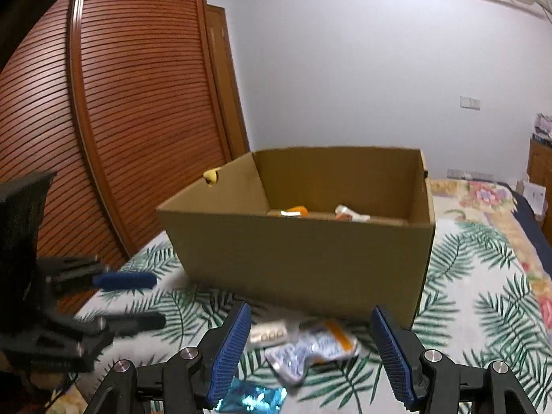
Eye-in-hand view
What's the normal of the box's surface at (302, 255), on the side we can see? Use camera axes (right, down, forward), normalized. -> (-0.45, 0.49, -0.75)
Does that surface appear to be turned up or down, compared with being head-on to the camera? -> Down.
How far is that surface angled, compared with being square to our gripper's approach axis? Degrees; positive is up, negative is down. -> -25
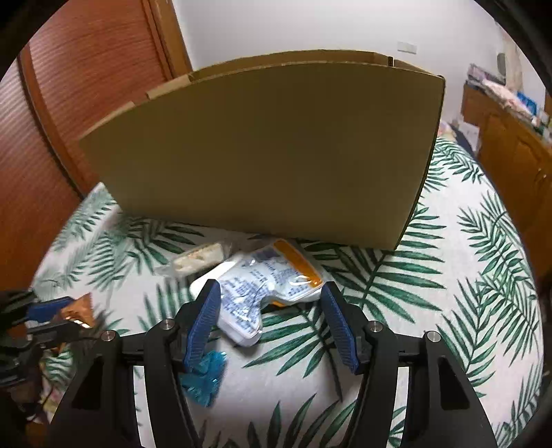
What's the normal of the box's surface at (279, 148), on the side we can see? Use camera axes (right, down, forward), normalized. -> (-0.26, 0.77, -0.59)
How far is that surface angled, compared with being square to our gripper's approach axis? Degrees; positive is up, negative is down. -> -39
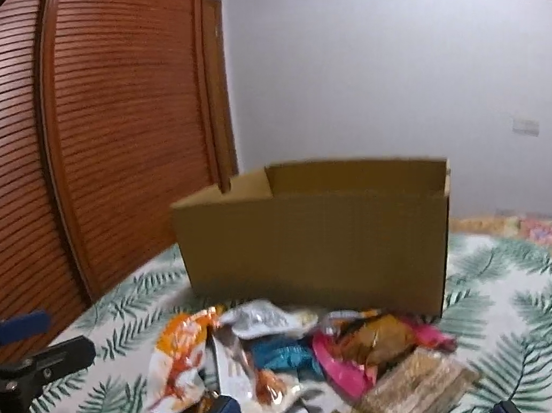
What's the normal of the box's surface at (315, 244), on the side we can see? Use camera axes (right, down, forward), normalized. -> (-0.45, 0.33, -0.83)
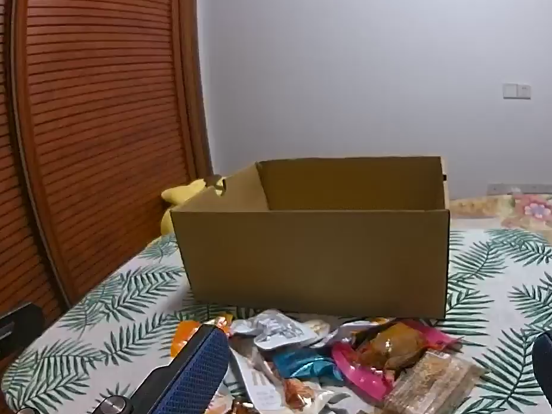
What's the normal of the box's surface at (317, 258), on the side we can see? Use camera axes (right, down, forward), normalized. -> (-0.37, 0.38, -0.85)
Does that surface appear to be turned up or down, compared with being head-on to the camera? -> Down.
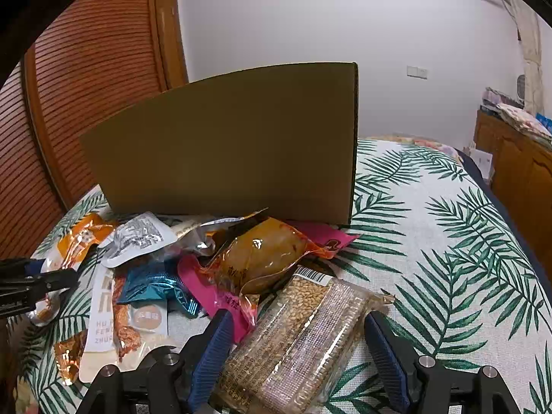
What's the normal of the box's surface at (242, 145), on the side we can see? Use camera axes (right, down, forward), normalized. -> (-0.27, 0.59, -0.76)
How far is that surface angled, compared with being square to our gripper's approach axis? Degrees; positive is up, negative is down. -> -33
